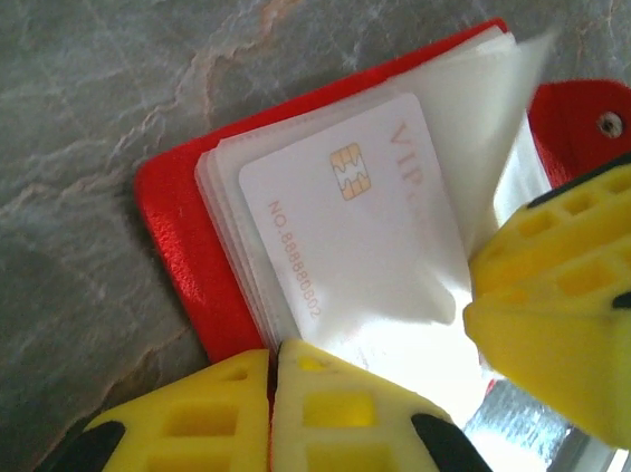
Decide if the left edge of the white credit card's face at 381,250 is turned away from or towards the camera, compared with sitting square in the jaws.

towards

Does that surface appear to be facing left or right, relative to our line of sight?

right

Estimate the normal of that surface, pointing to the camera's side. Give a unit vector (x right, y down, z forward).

[0.61, -0.01, -0.79]

